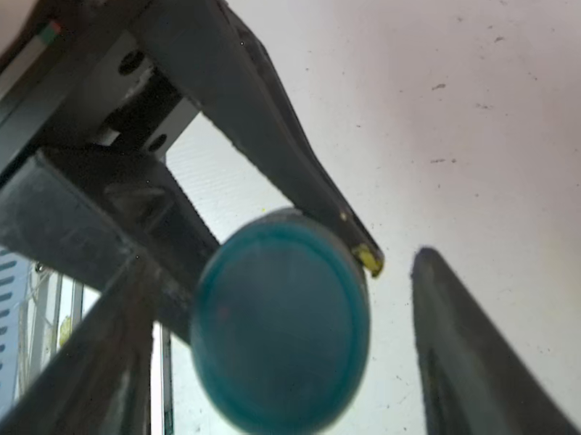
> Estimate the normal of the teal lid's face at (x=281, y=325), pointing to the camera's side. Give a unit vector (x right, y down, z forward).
(-0.15, 0.04, -0.99)
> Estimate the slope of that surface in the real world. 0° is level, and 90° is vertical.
17°
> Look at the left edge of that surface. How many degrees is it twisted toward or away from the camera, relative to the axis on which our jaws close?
9° away from the camera
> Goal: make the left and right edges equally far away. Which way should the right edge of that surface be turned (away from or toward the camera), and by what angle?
turn it 10° away from the camera
